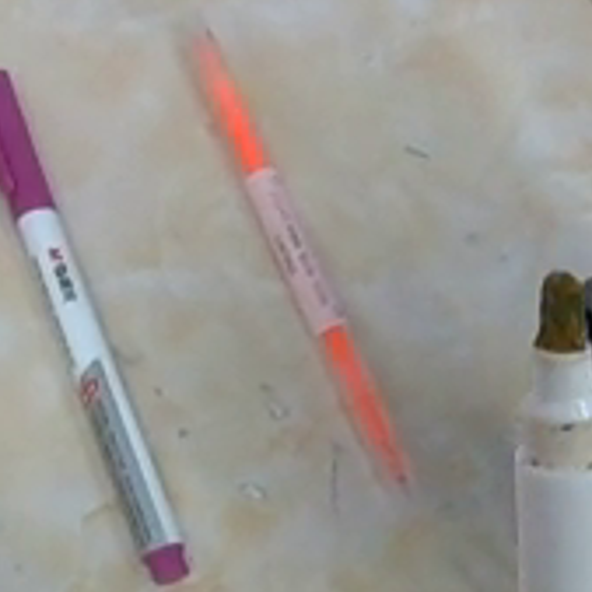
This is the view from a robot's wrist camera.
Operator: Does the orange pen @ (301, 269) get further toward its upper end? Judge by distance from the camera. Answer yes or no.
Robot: Yes.
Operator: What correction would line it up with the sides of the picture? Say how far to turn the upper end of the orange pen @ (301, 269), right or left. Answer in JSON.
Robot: {"turn": "right", "degrees": 25}
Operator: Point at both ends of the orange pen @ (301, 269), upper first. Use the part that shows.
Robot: (192, 33) and (403, 489)
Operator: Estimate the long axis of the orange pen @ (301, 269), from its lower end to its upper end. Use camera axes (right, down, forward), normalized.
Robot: (-0.39, -0.86, 0.32)
